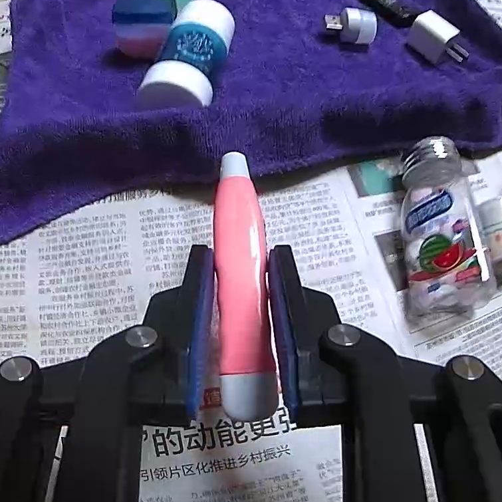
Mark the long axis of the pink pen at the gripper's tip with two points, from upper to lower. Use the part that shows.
(232, 151) and (252, 421)
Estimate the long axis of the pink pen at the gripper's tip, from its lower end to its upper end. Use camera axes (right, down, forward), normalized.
x=-0.08, y=-0.92, z=0.39
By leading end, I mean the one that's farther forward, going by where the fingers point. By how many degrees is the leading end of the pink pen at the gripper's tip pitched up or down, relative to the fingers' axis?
up by 38°
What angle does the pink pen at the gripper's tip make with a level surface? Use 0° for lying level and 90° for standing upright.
0°
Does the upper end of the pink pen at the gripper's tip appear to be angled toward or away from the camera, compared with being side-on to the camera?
away
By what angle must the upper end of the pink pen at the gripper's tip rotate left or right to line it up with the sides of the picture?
turn it right by 4°
